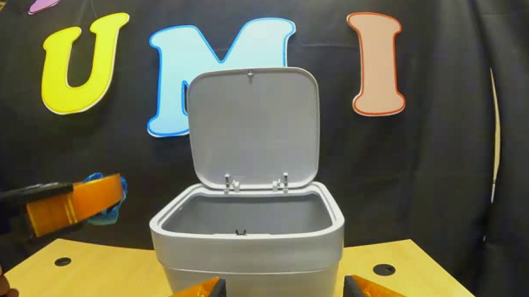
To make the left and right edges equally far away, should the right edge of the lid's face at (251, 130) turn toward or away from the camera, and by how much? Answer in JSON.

{"turn": "away", "degrees": 5}

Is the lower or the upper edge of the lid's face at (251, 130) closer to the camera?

The upper edge

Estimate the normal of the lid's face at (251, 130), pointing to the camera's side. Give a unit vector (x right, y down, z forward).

(-0.04, 0.24, -0.97)

